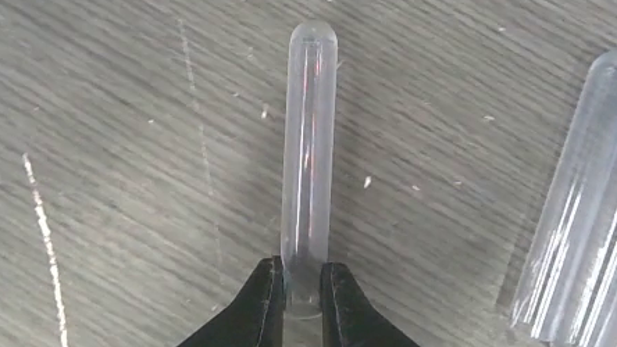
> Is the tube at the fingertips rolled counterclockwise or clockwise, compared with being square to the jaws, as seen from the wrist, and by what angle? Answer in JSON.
{"direction": "clockwise", "degrees": 3}
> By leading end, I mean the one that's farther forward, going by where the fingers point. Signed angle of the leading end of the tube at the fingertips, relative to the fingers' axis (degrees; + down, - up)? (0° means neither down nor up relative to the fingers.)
-46
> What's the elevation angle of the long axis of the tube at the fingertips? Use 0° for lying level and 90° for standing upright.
0°.
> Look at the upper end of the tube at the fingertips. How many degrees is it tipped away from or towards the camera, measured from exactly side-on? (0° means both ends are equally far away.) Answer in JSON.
{"direction": "towards", "degrees": 2}
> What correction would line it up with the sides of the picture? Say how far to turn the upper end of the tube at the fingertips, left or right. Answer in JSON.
{"turn": "left", "degrees": 2}
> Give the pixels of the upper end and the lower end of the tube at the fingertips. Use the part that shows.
column 312, row 21 and column 304, row 303
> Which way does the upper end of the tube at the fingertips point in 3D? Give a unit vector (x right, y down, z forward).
(0.03, -1.00, -0.04)
